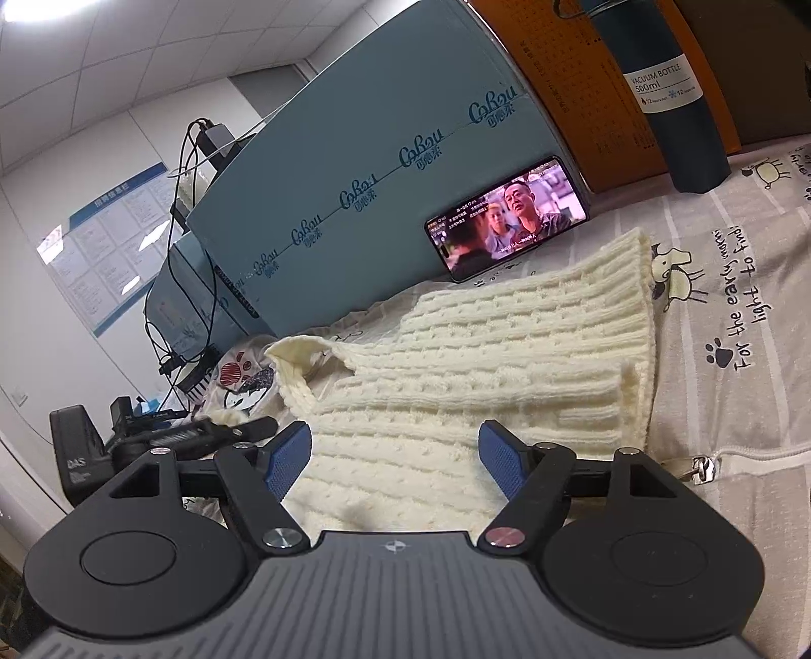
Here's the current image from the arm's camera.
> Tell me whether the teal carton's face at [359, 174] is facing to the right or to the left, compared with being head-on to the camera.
Left.
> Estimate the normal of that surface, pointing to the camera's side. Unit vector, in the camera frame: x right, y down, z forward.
(-0.25, 0.55, -0.80)
